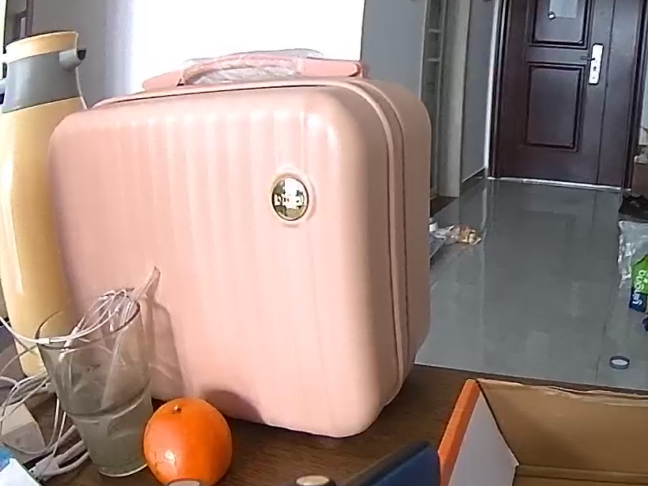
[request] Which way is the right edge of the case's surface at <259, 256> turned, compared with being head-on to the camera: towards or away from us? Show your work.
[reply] Normal (right, down, forward): x=-0.43, y=0.31, z=-0.85
Result: Towards
